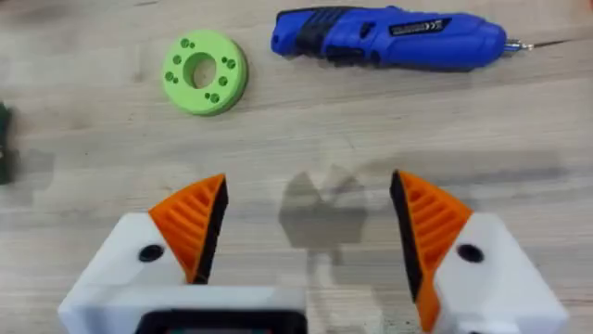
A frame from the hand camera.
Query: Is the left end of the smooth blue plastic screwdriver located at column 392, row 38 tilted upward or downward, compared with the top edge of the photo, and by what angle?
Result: upward by 4°
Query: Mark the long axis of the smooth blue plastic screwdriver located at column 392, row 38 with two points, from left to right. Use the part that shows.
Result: column 272, row 29 and column 532, row 49
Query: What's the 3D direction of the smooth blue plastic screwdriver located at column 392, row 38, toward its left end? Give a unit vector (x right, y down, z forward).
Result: x=-0.97, y=-0.15, z=0.19
